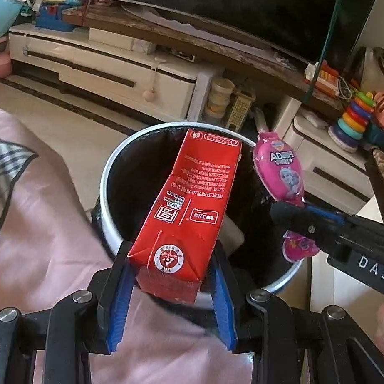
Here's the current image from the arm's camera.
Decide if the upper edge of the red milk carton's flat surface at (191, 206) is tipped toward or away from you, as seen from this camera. away from me
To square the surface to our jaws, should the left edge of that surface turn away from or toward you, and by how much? turn it 2° toward me
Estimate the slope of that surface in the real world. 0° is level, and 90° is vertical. 11°
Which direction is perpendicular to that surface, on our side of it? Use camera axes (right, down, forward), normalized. [0.05, -0.52, -0.85]
